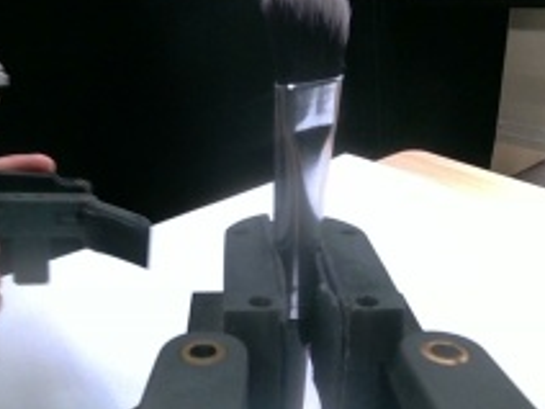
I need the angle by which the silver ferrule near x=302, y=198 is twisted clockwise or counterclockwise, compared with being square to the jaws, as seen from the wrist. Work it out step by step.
Ends: lower x=293, y=317; upper x=311, y=77
Axis, upper to lower (right, down, forward): x=-0.05, y=0.95, z=0.30
Fingers: x=-0.06, y=-0.27, z=0.96
Result: 2 degrees clockwise
